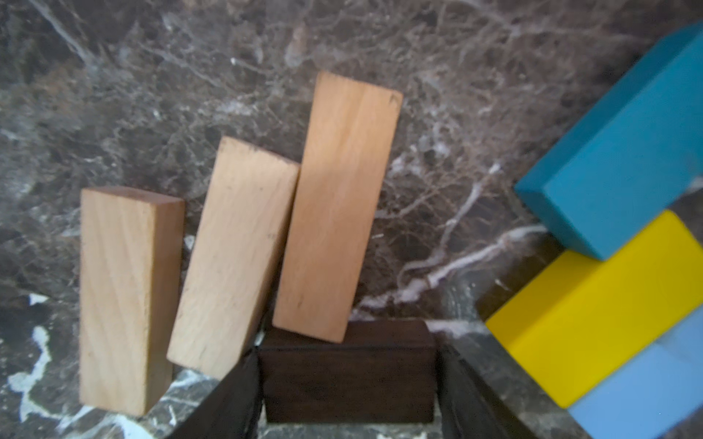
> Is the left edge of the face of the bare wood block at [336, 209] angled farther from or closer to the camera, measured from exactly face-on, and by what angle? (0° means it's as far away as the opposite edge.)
Farther by 5°
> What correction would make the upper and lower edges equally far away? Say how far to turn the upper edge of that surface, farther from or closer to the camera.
Turn it farther from the camera by 8°
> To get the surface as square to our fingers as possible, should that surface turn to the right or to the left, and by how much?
Turn it right by 2°
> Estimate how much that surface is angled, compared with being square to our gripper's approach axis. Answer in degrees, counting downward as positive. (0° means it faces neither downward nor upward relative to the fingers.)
-16
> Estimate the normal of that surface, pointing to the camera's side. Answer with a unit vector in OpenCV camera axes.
(-0.02, 0.17, -0.99)
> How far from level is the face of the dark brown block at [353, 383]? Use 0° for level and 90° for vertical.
2°
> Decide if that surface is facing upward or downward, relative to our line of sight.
Down
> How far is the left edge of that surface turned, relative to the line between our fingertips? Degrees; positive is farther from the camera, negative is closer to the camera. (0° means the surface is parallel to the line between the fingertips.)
2
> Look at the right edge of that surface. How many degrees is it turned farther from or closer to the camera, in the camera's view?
Closer by 3°
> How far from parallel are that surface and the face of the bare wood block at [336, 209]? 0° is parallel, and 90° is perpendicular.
2°
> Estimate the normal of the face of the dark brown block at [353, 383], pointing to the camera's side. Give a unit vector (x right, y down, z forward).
(-0.04, 0.14, -0.99)
